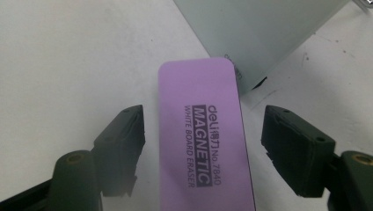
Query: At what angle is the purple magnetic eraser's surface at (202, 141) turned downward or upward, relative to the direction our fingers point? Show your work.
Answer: Normal (right, down, forward): x=-0.07, y=-0.30, z=-0.95
Fingers: x=-0.01, y=-0.30, z=0.96
Result: 35° up
